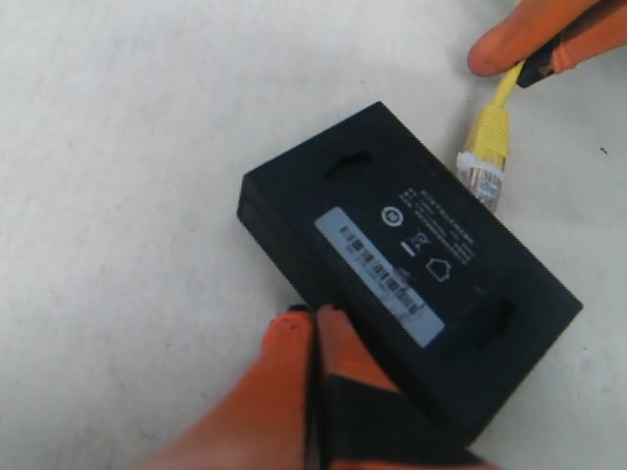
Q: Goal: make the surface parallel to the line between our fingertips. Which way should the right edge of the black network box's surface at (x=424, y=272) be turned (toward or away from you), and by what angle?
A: Turn it toward me by 13 degrees.
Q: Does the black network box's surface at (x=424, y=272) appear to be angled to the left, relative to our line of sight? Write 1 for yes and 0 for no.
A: 0
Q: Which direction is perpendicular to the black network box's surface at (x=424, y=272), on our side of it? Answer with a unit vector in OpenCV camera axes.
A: (0.22, -0.40, -0.89)
